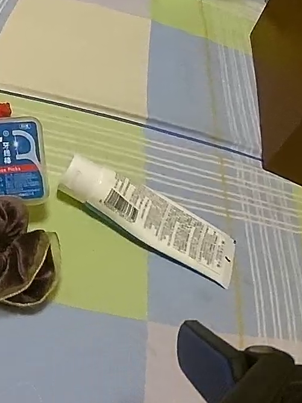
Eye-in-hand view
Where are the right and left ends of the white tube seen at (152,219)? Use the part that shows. (238,269) and (65,170)
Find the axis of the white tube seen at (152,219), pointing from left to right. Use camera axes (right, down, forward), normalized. x=0.82, y=0.47, z=0.31
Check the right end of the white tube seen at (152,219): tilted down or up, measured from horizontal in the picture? down
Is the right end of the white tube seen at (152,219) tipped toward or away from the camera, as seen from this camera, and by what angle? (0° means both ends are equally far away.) 21° away from the camera
